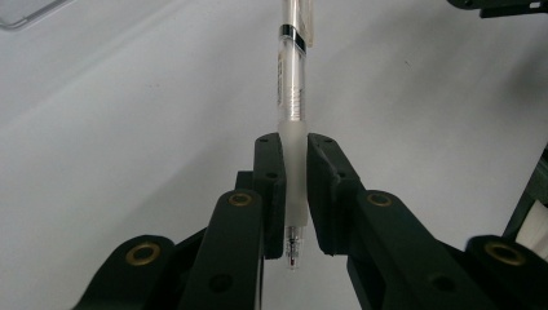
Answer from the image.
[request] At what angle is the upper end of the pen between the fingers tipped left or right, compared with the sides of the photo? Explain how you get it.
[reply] Ends: upper x=290, y=0; lower x=297, y=269
Result: left by 2°
